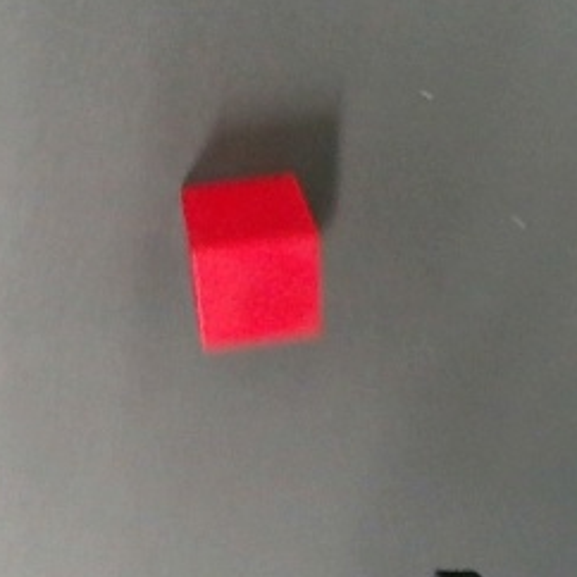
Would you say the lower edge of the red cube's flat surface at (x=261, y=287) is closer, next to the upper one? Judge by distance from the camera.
No.
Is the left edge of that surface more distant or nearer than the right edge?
Nearer.
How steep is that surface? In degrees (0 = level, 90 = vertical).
3°.
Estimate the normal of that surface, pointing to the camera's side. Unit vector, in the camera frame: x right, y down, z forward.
x=0.15, y=0.55, z=-0.82
